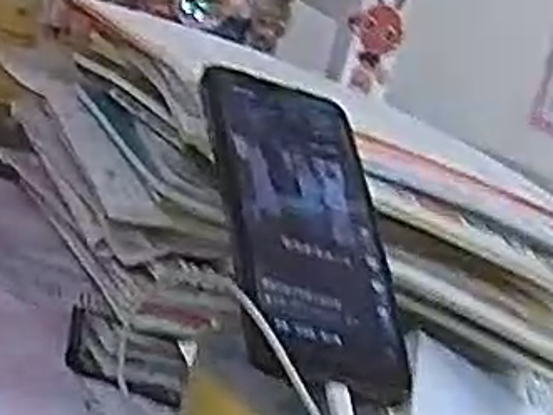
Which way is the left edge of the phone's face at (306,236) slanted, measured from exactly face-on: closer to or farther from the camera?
closer

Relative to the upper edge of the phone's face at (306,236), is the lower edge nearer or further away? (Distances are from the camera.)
nearer

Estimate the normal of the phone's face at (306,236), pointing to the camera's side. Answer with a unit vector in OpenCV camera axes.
[0.43, -0.63, -0.65]

